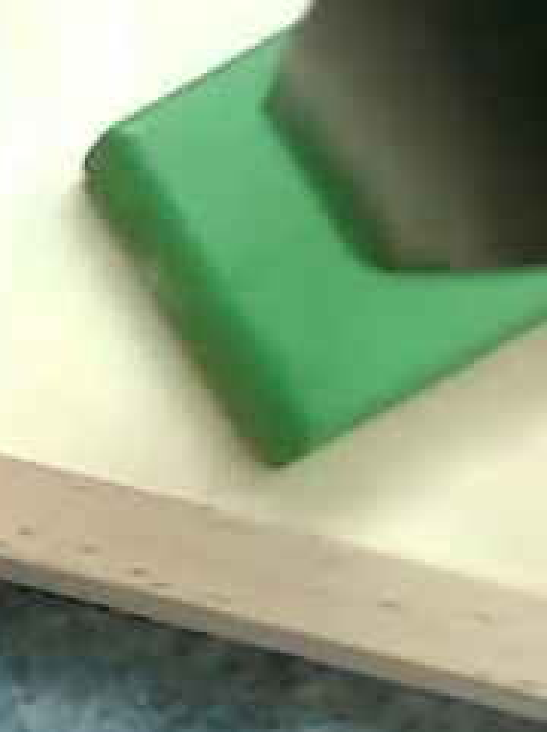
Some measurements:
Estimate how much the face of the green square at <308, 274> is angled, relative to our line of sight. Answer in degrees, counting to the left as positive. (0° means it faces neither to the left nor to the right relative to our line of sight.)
-24
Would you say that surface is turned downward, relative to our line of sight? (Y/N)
N
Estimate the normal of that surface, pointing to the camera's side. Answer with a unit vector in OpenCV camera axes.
(0.38, -0.30, -0.88)
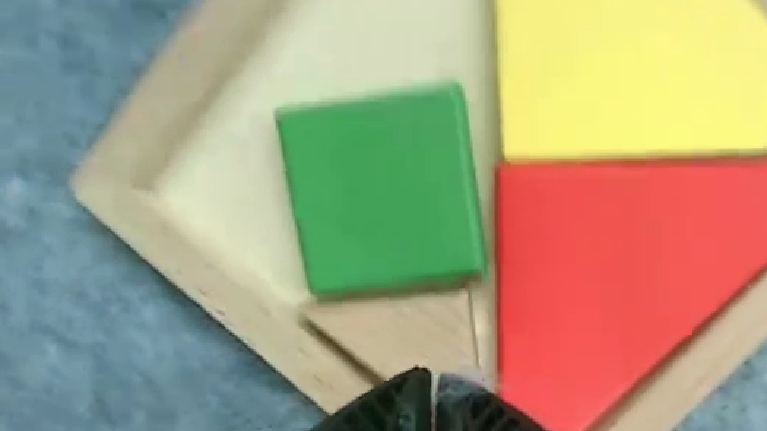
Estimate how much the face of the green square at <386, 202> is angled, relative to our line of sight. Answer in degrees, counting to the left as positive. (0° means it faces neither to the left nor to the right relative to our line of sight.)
11
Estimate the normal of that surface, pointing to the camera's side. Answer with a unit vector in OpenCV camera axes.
(-0.20, 0.11, -0.97)
